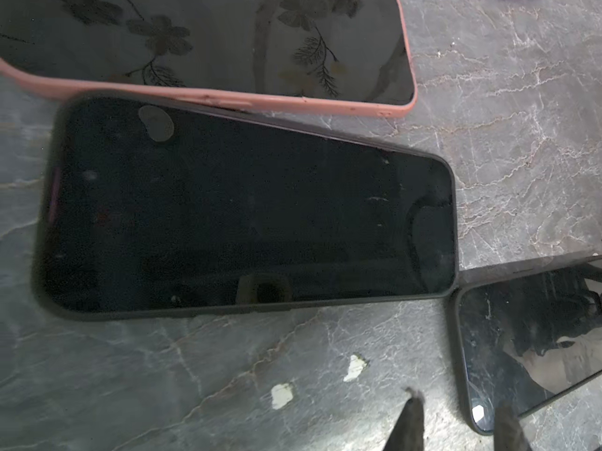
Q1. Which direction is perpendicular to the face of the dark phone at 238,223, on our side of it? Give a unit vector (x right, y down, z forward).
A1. [0.07, -0.20, -0.98]

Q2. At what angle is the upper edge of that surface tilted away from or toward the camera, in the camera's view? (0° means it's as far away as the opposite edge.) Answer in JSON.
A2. {"direction": "away", "degrees": 12}

